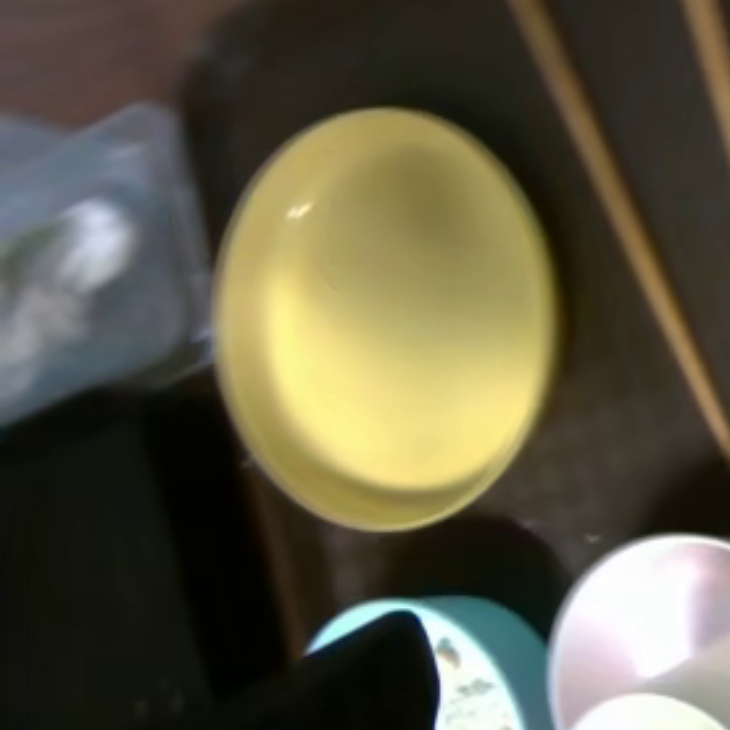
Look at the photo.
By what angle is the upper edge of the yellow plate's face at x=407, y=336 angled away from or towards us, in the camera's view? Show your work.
Normal (right, down, forward): (-0.71, 0.04, -0.70)
Result: towards by 1 degree

